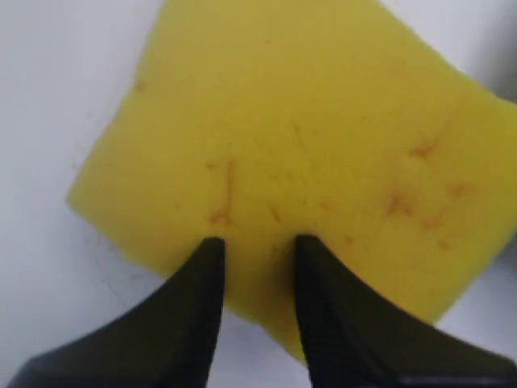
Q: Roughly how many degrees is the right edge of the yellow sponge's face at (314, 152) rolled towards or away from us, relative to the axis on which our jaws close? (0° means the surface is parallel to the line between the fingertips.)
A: 1 degree towards us
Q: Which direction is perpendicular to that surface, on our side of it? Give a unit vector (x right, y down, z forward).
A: x=-0.01, y=0.22, z=-0.98
